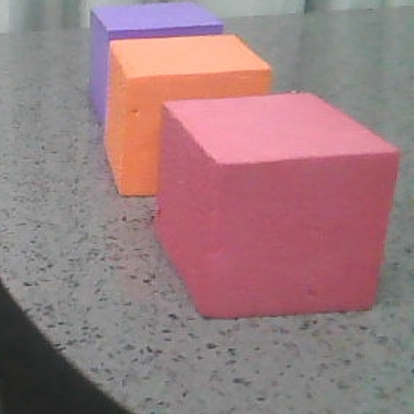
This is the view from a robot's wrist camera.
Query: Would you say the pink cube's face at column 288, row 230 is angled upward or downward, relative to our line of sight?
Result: downward
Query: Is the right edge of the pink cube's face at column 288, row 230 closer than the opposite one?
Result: no
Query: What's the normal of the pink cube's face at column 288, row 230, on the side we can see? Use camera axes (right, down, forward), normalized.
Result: [0.31, 0.46, -0.83]
